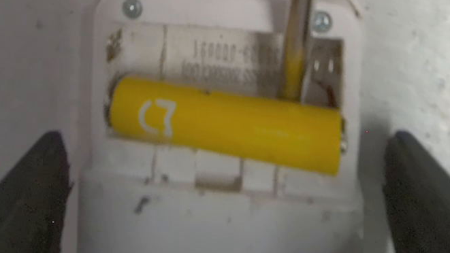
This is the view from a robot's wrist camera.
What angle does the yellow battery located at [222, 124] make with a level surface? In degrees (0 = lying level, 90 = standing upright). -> 5°
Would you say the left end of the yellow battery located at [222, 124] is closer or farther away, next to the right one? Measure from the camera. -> farther away
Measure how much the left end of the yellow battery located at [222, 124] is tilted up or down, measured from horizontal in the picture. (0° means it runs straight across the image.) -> 10° up
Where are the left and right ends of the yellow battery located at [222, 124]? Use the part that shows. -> [109, 103] and [341, 145]
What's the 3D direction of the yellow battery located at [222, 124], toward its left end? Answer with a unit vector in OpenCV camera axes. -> [-0.98, -0.14, 0.14]
